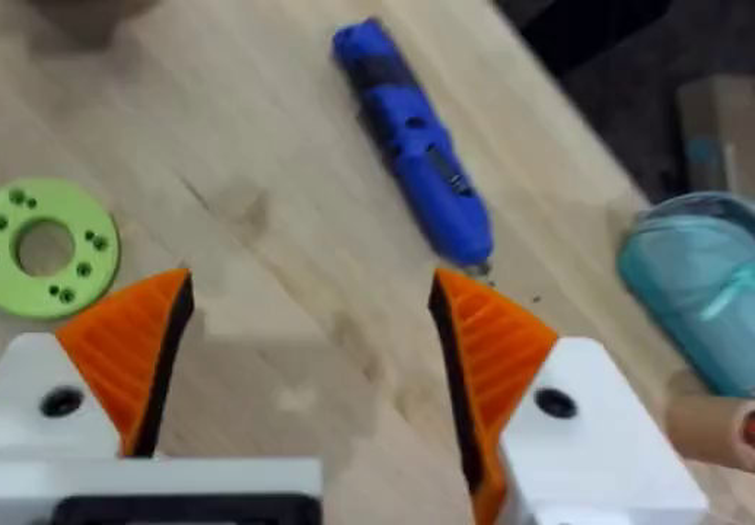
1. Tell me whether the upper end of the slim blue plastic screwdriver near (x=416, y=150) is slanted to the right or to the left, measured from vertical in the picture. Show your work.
Ends: upper (x=351, y=20); lower (x=478, y=275)
Result: Left.
